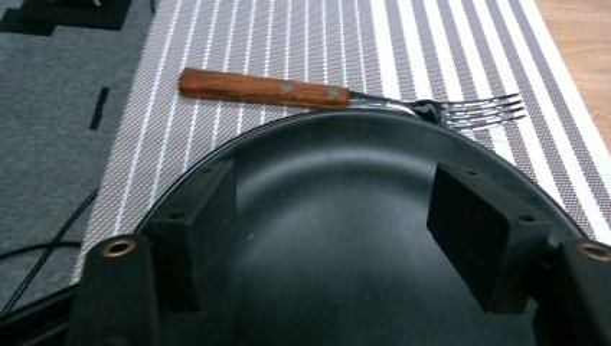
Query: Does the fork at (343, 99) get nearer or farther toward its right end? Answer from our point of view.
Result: farther
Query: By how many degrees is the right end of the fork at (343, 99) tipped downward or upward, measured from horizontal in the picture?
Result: downward by 7 deg
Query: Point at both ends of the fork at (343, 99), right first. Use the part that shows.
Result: (522, 121) and (179, 80)
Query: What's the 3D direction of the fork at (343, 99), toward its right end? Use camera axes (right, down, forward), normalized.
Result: [0.99, 0.08, 0.14]
